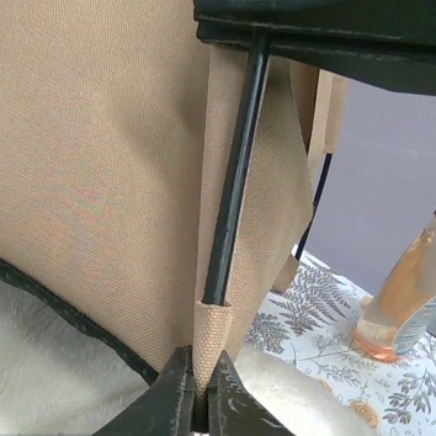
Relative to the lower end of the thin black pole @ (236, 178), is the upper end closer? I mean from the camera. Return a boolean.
false

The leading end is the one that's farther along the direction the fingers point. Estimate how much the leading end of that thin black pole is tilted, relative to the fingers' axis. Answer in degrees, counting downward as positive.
-35

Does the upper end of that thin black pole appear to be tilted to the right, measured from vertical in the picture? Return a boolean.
true

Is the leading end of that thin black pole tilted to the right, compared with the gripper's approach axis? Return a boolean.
true

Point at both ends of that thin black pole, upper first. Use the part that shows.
(263, 33) and (212, 305)

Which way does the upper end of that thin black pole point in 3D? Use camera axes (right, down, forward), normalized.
[0.18, -0.95, 0.27]

